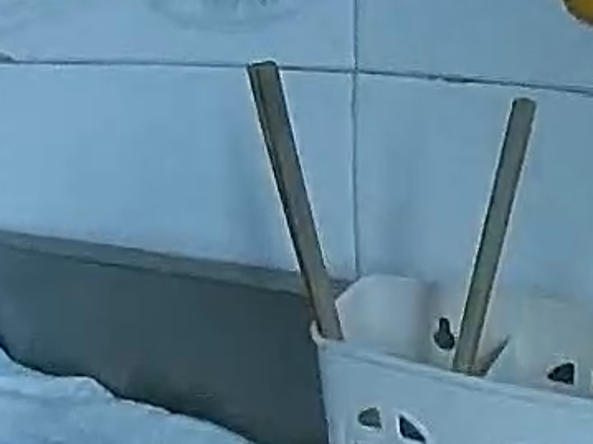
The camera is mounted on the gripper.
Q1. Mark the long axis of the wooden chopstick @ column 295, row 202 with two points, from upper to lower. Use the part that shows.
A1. column 260, row 61 and column 334, row 342

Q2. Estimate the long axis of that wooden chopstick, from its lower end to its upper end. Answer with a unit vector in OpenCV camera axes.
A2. (-0.26, -0.94, -0.21)

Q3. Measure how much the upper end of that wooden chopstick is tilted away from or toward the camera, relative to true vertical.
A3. Away from the camera by 6°.

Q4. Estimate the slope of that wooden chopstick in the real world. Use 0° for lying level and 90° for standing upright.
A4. 77°.

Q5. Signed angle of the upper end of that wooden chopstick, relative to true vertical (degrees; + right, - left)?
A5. -12

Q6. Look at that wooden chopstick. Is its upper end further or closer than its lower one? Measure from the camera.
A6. Closer.

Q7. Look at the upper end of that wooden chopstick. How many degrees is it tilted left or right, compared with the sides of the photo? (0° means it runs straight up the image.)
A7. Left by 15°.

